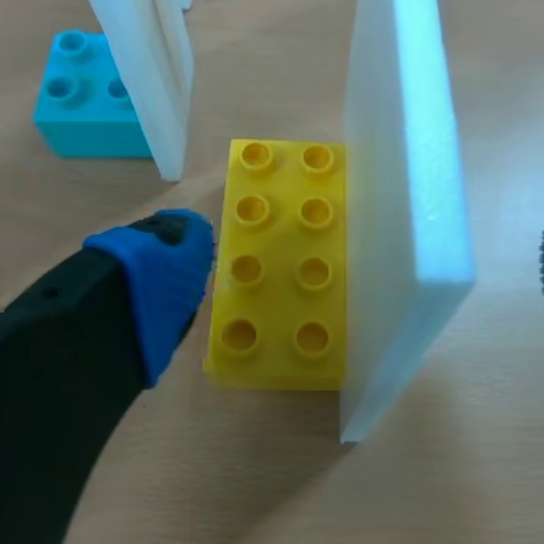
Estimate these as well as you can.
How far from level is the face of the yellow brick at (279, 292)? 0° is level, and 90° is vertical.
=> 1 deg
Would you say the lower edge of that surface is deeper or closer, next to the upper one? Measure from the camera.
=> closer
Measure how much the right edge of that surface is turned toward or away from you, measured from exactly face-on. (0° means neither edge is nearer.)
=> 1 deg toward
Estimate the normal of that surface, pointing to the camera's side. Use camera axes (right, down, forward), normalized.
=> x=-0.03, y=-0.32, z=-0.95
